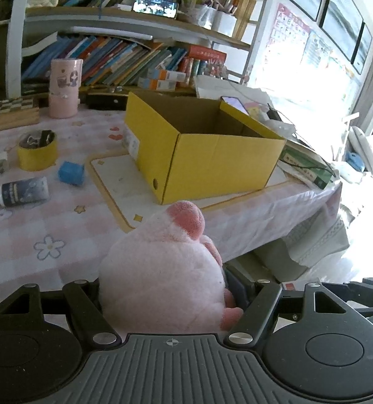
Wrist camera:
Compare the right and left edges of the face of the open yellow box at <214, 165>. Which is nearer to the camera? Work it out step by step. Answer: Normal (right, down, forward): [0.47, 0.64, -0.61]
Result: the left edge
